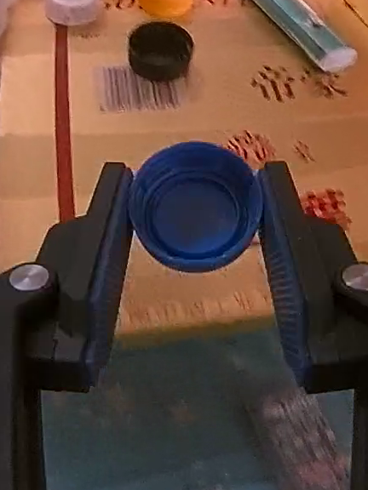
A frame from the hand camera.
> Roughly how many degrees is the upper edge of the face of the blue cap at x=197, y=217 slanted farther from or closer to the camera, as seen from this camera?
4° farther
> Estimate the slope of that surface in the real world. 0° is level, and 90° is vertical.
21°
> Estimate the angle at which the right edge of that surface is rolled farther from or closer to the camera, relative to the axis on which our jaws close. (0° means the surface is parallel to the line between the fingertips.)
3° farther
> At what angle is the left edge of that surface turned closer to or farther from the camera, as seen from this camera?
4° closer
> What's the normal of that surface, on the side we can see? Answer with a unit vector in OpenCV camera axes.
(0.04, -0.02, -1.00)
